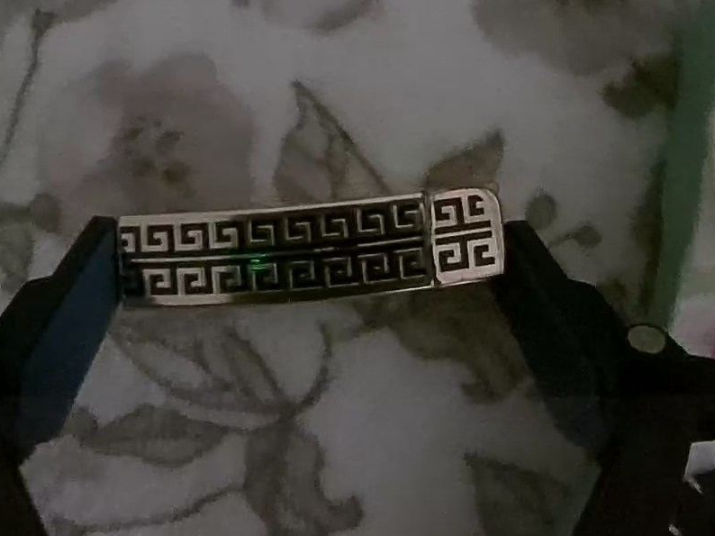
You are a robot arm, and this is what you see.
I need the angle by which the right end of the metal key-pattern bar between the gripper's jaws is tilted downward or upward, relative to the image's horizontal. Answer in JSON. {"direction": "up", "degrees": 5}
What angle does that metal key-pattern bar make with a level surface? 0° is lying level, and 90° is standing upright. 3°
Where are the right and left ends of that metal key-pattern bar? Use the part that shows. [504, 229] and [116, 263]
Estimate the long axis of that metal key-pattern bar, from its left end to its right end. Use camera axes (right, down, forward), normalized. (0.99, -0.10, 0.02)
